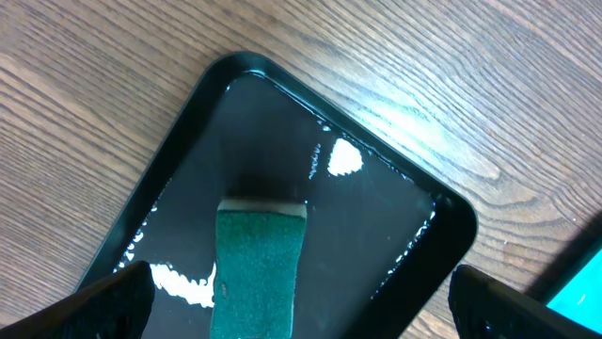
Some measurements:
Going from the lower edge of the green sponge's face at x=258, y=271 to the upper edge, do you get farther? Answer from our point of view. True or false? False
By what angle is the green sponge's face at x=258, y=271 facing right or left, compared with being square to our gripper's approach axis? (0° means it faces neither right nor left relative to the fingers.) 3° right
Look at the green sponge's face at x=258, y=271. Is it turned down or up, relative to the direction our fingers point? Up
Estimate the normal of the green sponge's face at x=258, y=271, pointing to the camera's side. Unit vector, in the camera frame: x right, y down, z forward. x=0.04, y=0.14, z=-0.99
